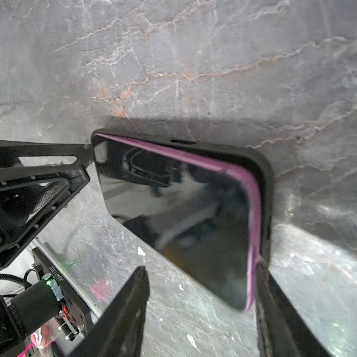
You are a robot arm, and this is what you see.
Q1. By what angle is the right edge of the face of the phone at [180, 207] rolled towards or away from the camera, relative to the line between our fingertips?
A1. 40 degrees towards.

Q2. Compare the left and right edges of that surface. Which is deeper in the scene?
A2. Left.

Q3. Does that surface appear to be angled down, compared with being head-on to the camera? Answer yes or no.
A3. Yes.

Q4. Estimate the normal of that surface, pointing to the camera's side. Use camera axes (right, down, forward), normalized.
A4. (-0.69, 0.36, -0.63)

